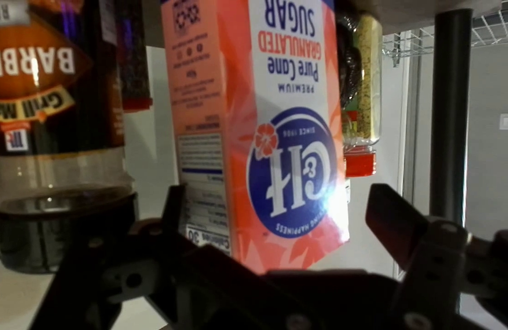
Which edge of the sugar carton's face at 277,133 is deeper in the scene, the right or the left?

Right

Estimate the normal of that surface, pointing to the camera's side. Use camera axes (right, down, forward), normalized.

x=0.71, y=0.01, z=-0.70

